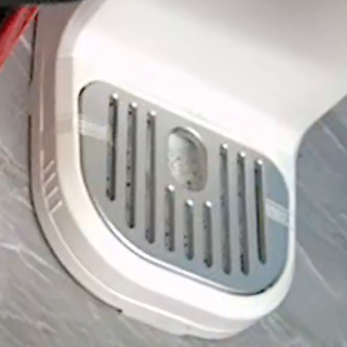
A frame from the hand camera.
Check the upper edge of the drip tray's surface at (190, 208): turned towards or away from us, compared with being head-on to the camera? away
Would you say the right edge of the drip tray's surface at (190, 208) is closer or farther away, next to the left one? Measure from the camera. farther away
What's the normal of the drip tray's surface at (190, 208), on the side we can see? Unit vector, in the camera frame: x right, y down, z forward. [0.58, -0.50, -0.65]
